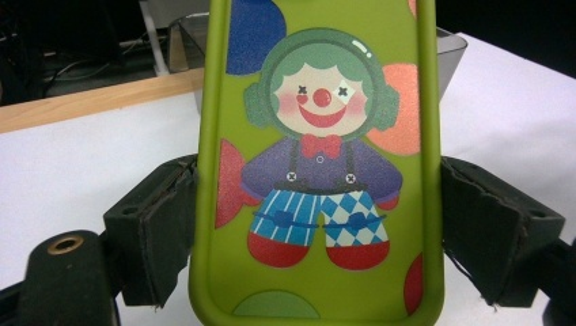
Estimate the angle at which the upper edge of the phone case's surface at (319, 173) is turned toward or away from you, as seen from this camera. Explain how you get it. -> Normal (right, down, forward): x=0.00, y=-0.10, z=-1.00
Result: 4° away from me
